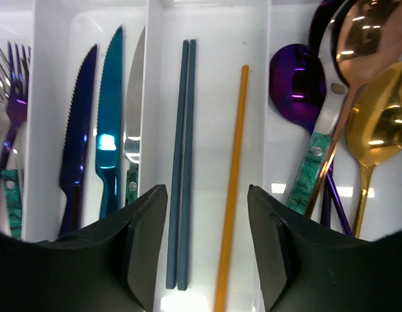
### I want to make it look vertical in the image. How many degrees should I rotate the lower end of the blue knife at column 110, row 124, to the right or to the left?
turn it to the right by 1 deg

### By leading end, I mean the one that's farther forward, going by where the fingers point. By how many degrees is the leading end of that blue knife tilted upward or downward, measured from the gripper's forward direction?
upward by 40 deg

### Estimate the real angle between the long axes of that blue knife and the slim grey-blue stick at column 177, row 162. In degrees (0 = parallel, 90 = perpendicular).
3 deg

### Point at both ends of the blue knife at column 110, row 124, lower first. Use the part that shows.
column 108, row 217 and column 113, row 24

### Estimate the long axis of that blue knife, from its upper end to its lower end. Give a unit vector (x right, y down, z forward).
x=-0.01, y=1.00, z=-0.01

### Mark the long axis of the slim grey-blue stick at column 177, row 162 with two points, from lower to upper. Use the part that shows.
column 169, row 288 and column 186, row 40

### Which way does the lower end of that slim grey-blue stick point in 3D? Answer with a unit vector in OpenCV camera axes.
x=-0.06, y=1.00, z=-0.01

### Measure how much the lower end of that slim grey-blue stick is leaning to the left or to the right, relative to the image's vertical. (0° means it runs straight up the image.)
to the left by 4 deg

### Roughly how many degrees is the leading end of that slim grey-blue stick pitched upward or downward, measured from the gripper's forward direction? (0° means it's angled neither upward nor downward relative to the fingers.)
upward by 40 deg

